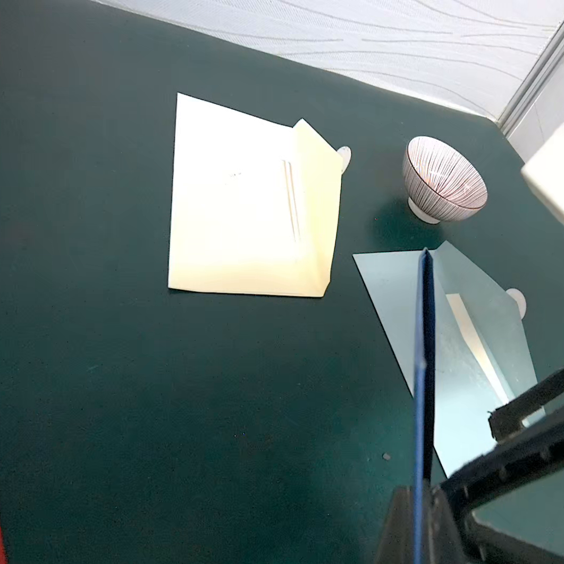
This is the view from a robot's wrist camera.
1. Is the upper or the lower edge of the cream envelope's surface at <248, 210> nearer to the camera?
the lower edge
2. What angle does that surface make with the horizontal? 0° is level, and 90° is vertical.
0°
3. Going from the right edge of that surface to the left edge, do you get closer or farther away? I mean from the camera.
closer
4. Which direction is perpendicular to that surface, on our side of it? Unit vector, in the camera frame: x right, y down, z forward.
(0.20, -0.60, -0.78)
